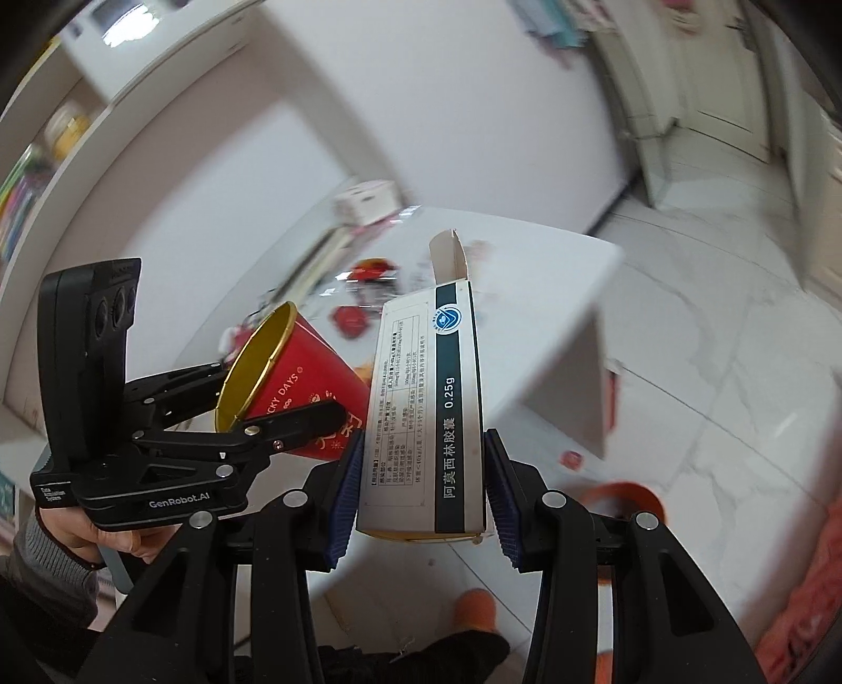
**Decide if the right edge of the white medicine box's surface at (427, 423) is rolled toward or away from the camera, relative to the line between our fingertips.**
toward

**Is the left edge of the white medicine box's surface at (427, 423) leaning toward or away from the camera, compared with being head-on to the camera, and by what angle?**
22 deg away

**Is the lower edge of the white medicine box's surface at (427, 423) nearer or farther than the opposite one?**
nearer

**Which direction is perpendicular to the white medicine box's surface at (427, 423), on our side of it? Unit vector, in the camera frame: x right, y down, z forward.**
x=-0.37, y=-0.55, z=-0.75

